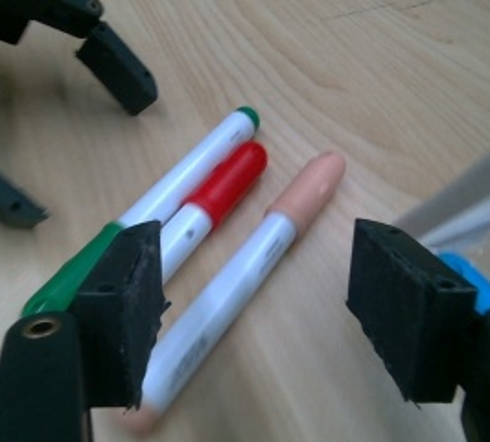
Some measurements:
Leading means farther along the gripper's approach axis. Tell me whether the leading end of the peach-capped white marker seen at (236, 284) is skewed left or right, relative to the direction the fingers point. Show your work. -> Ends: upper (337, 153); lower (126, 426)
Axis, lower to upper (right, down, forward): (0.55, -0.66, 0.51)
Fingers: (-0.05, -0.31, 0.95)
Result: Right.
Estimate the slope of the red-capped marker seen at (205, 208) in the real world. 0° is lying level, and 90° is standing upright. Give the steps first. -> Ends: upper (260, 145); lower (150, 272)
Axis, lower to upper (right, down, forward): (0.52, -0.67, 0.53)
Up: (0.08, -0.58, -0.81)
Result: 0 deg.
